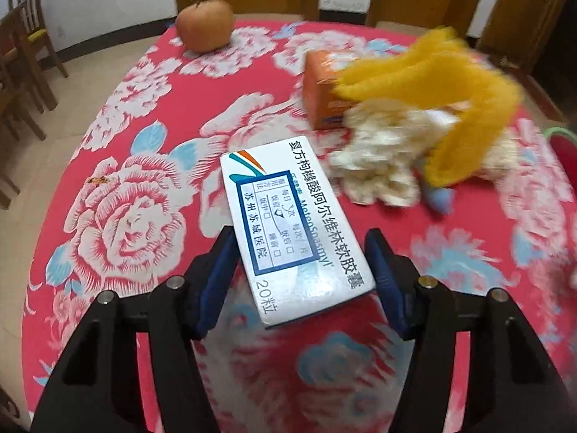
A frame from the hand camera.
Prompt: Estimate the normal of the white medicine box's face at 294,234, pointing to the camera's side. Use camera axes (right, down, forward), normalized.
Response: x=-0.02, y=-0.41, z=-0.91

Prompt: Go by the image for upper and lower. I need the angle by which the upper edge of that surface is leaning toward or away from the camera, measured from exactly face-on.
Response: Away from the camera by 20 deg

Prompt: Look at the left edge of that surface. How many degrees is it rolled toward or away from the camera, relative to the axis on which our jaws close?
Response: Toward the camera by 1 deg

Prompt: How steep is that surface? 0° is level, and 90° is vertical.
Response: 3 deg

